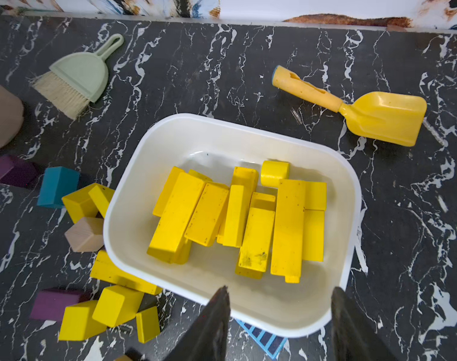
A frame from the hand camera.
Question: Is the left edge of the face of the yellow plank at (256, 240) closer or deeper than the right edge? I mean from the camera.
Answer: Deeper.

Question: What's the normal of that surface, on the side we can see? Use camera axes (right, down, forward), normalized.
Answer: (-0.35, -0.27, -0.90)

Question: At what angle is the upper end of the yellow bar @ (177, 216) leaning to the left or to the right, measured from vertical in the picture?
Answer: To the right by 20°.

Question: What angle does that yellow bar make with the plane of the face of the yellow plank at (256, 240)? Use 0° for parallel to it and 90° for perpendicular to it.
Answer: 8°.

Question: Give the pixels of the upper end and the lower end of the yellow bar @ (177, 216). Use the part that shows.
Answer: (192, 175) and (161, 261)

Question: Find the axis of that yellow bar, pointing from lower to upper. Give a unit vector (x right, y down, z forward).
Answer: (0.34, -0.94, 0.00)

